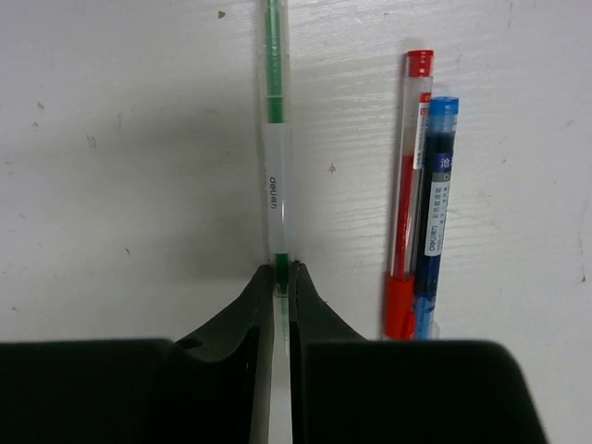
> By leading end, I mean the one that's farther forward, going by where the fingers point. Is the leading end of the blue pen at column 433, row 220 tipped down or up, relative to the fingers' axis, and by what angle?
62° up
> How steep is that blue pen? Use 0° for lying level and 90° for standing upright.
3°
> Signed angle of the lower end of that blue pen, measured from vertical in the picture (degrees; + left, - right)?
6
